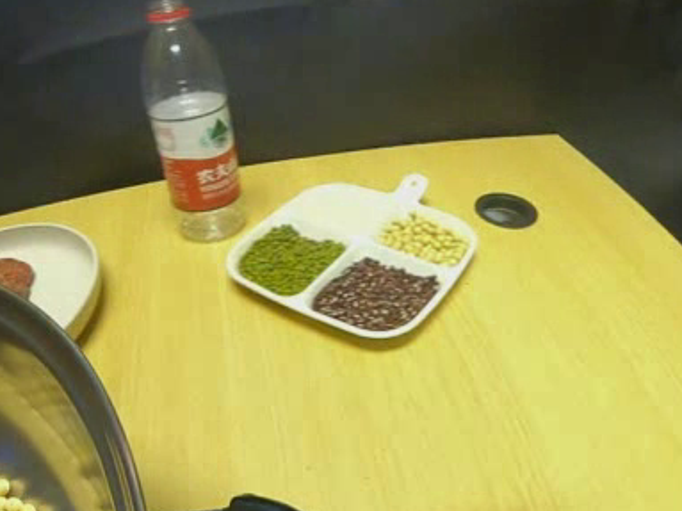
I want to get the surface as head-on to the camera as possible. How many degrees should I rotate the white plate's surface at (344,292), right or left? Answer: Turn it 6 deg right.
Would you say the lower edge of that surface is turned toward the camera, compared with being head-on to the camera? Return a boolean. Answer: True
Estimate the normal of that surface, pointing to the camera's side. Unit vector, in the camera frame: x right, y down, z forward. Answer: x=-0.08, y=-0.76, z=-0.65
